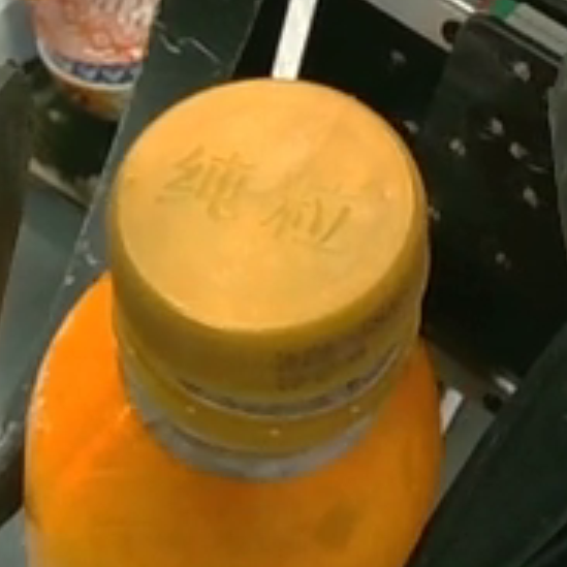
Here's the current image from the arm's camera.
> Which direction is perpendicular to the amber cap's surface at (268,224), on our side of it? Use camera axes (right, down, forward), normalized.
[-0.01, -0.53, -0.84]
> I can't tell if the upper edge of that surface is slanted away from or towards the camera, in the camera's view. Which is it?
Away.
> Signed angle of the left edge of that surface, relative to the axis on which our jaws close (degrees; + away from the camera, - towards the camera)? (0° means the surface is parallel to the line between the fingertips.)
0
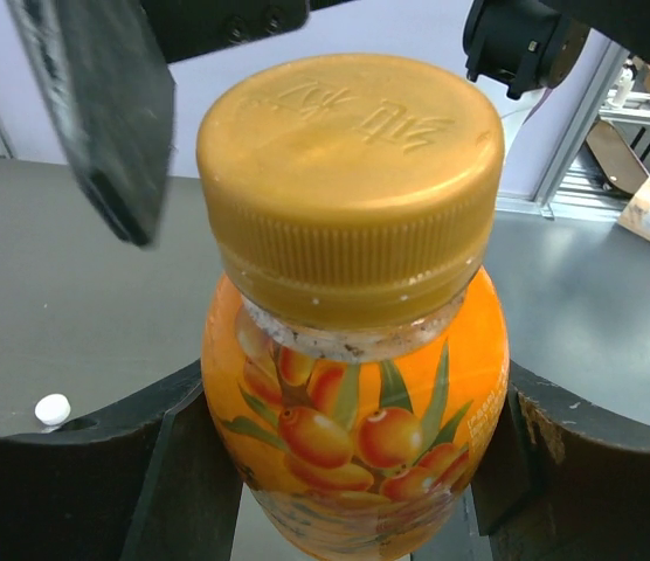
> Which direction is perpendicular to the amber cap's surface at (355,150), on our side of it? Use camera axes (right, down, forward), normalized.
[-0.04, -0.61, -0.79]
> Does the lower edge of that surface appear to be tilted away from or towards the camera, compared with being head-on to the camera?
Towards.
